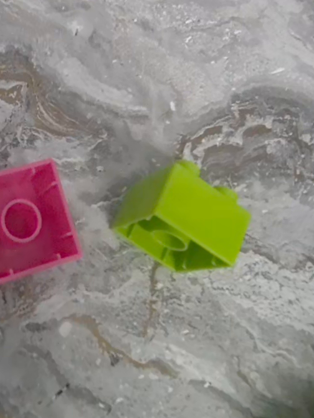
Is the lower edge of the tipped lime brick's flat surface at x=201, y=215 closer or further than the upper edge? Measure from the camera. Closer.
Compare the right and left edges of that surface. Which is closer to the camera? Left.
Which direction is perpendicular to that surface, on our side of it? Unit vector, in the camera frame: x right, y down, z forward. x=0.51, y=-0.22, z=-0.83
